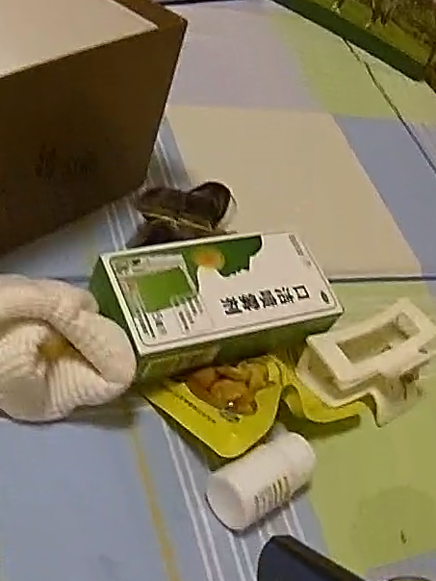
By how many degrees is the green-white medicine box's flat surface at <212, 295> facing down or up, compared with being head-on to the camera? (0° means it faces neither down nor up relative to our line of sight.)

up by 35°

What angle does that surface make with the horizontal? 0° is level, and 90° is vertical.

7°

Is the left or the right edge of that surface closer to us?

the left edge

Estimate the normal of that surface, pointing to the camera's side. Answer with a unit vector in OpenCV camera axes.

(0.32, -0.56, -0.77)

